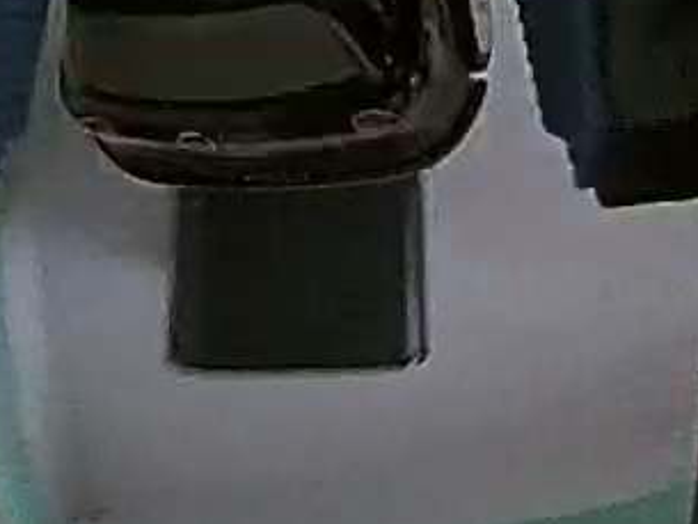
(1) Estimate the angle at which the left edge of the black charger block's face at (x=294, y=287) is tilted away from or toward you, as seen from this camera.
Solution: Toward by 5 degrees
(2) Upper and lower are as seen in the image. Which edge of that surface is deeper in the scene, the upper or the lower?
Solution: Lower
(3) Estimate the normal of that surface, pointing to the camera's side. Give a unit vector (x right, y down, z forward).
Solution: x=0.12, y=0.29, z=-0.95
